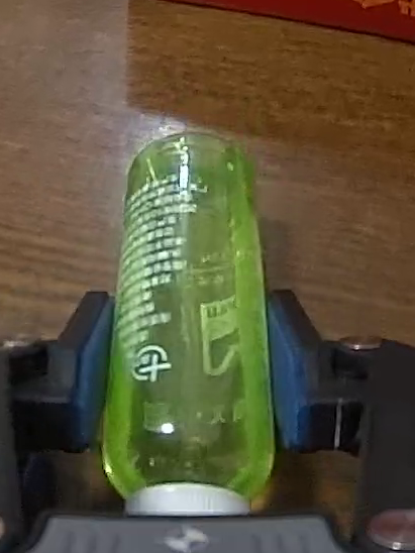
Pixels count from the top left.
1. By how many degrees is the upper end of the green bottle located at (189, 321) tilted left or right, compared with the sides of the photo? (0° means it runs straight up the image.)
1° left
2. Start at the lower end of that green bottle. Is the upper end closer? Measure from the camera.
nope
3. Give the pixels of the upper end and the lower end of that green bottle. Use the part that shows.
(186, 130) and (191, 511)
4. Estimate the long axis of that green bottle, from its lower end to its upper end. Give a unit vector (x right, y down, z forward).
(-0.03, -0.79, 0.61)
